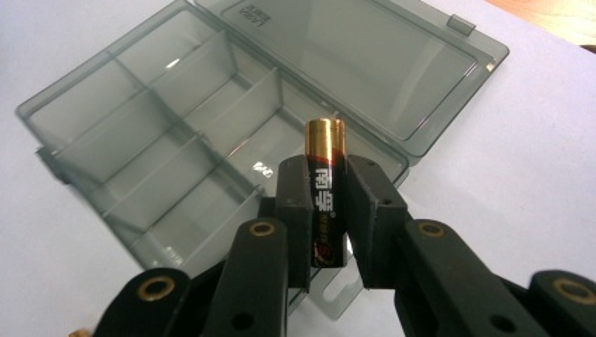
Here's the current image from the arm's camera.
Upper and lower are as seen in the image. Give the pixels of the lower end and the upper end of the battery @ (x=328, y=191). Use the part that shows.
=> (x=330, y=267) and (x=325, y=118)
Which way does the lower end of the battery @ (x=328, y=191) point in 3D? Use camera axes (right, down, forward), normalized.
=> x=0.01, y=0.97, z=-0.22
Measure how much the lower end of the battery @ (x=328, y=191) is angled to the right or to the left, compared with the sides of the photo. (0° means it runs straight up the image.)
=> 2° right
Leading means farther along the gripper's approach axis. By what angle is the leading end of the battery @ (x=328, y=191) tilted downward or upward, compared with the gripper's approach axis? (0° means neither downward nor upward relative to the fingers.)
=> 59° up
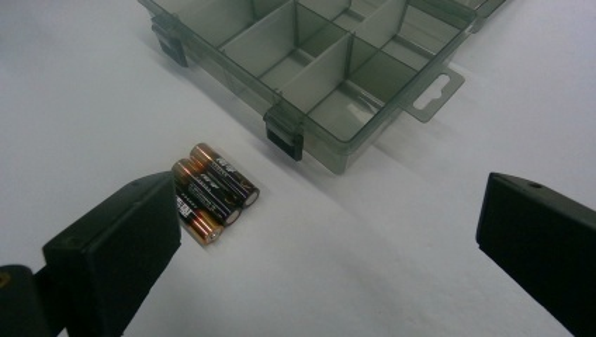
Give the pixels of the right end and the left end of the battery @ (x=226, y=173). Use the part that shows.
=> (x=255, y=199) and (x=195, y=146)
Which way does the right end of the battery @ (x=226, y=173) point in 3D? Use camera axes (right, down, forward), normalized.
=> x=0.75, y=0.59, z=-0.31
